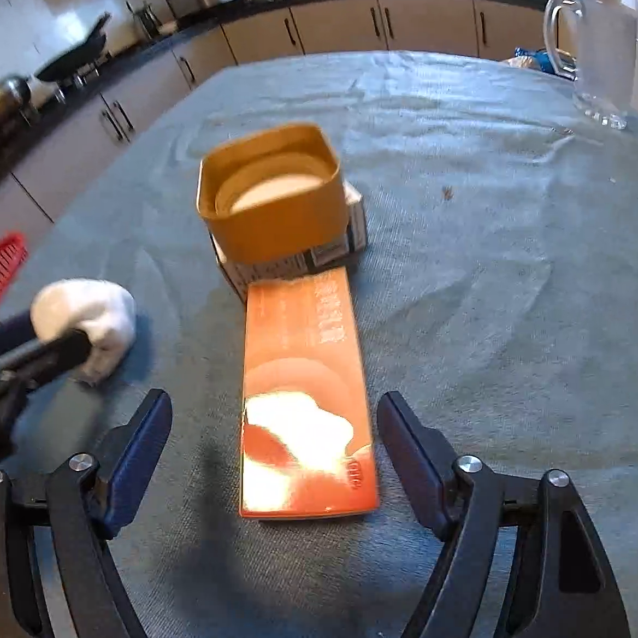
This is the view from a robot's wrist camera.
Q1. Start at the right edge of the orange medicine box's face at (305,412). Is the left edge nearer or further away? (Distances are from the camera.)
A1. Further away.

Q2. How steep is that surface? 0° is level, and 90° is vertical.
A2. 2 deg.

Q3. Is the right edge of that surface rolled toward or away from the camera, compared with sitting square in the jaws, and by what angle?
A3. 14 deg toward the camera.

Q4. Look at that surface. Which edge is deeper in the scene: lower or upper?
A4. The upper edge.

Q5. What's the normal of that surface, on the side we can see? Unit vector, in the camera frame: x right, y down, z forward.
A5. x=-0.12, y=-0.53, z=-0.84

